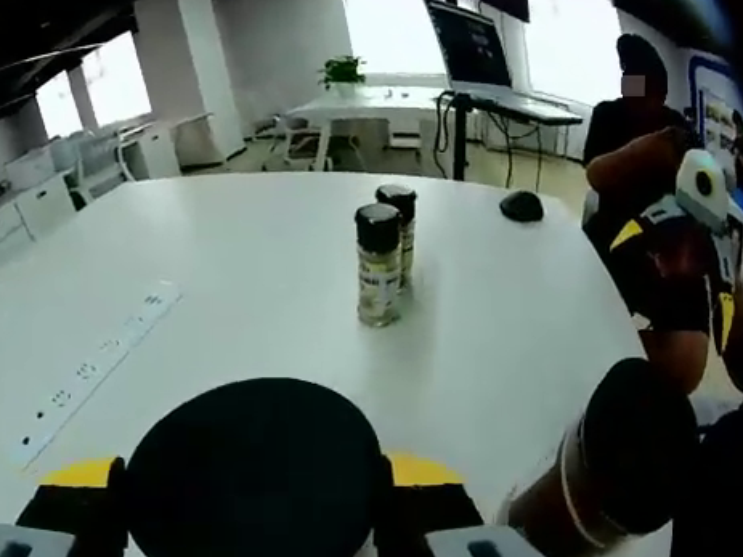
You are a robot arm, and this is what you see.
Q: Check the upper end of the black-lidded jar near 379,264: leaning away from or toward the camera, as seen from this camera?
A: Toward.
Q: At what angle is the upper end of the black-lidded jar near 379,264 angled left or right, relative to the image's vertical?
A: 0°.
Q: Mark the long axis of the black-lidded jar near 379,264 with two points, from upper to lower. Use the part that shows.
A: 378,203 and 377,326
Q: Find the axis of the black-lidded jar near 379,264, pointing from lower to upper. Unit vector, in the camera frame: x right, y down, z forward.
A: x=0.01, y=-0.86, z=-0.52
